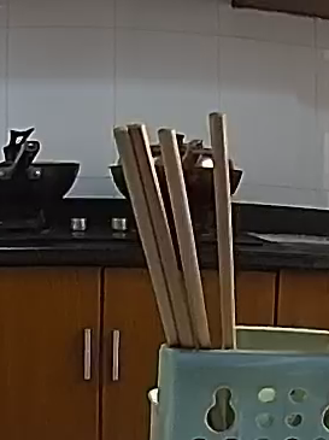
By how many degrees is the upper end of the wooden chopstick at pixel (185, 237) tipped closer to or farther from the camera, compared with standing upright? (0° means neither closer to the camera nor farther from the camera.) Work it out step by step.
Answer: Ends: upper (165, 127); lower (204, 348)
Axis, lower to upper (right, down, forward): (-0.16, -0.88, -0.45)
Up: (0.04, -1.00, -0.02)
Result: closer by 26 degrees
